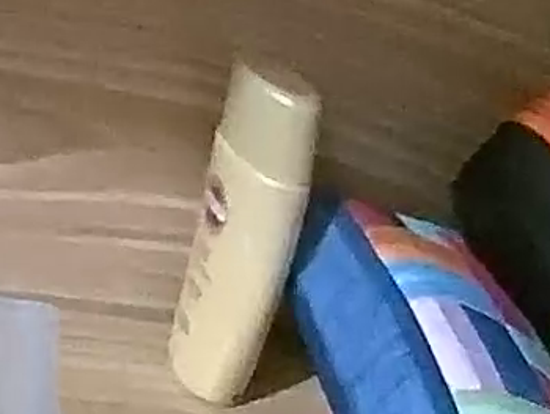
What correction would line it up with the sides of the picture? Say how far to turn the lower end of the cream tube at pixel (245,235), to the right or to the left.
Turn it right by 14 degrees.
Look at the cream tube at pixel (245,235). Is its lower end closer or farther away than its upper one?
Farther away.
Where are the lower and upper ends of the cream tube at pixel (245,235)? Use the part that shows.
(197,397) and (280,69)
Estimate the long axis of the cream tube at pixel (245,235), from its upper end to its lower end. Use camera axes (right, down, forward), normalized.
(-0.28, 0.87, 0.40)
